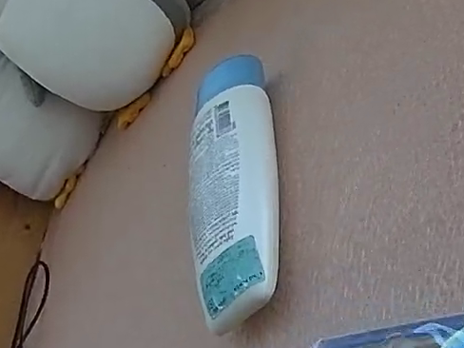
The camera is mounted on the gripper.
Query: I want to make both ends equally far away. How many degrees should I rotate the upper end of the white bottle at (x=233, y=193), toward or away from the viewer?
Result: Turn it toward the viewer by 42°
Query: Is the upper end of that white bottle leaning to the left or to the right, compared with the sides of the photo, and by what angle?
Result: To the left by 4°
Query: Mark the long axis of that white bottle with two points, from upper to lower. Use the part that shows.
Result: (x=228, y=56) and (x=246, y=331)
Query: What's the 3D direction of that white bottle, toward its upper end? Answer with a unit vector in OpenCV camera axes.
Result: (-0.06, -0.75, 0.66)
